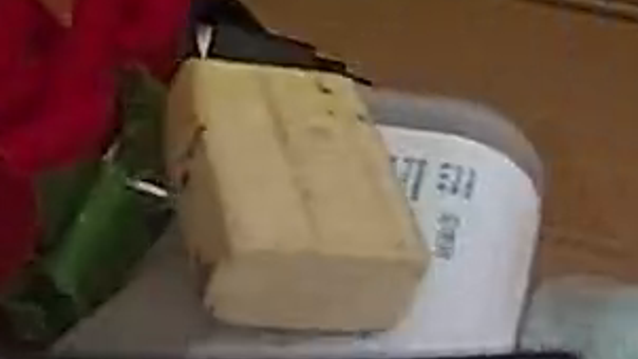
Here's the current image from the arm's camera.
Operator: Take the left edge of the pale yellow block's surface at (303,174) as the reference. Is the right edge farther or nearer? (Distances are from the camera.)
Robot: Farther
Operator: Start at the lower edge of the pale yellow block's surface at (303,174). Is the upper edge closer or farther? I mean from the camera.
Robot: Farther
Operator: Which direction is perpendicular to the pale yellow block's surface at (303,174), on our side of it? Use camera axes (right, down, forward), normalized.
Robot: (0.32, -0.69, -0.66)
